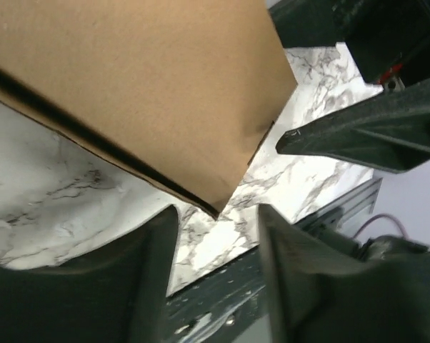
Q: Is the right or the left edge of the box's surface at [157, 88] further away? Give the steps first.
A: Normal (right, down, forward): (0.71, 0.30, -0.64)
Result: Right.
